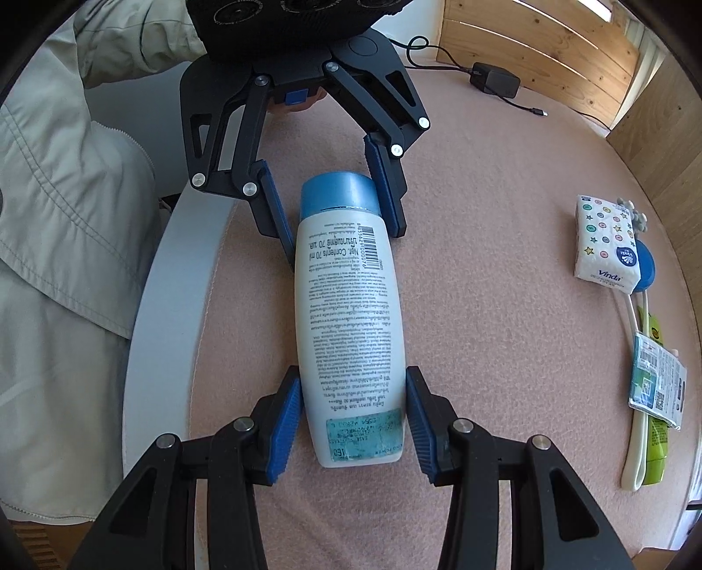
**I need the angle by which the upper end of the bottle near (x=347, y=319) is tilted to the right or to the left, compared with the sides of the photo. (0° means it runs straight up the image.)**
5° to the left

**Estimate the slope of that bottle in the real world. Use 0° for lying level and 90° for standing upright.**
8°

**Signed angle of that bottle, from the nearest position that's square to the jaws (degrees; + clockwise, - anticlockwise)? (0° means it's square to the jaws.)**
-6

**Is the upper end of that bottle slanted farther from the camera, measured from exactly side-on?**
yep

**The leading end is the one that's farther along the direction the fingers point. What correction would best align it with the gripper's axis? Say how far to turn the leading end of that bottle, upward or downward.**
turn it 61° downward

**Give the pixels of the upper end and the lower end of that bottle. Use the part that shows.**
(x=334, y=172) and (x=362, y=465)

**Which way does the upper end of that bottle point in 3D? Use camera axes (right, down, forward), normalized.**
(-0.09, -0.95, 0.31)

